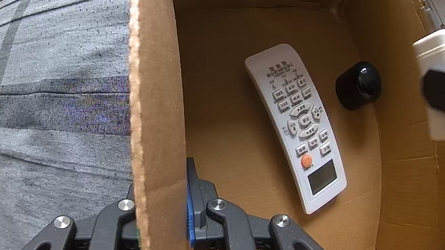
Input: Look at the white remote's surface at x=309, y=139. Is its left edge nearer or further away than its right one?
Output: Nearer.
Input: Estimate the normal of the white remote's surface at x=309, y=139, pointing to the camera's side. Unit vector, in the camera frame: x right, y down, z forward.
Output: [0.13, -0.06, -0.99]
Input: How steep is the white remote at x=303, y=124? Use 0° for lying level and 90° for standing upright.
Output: 5 deg.
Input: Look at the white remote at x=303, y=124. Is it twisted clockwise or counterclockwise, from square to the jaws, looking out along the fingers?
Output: Counterclockwise.
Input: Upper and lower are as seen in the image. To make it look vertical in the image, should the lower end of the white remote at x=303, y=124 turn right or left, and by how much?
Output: Turn it 21 deg left.
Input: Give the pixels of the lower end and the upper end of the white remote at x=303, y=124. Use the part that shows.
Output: x=328, y=206 and x=265, y=47
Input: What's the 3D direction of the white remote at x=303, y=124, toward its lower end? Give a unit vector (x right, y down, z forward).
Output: [0.41, 0.91, -0.01]
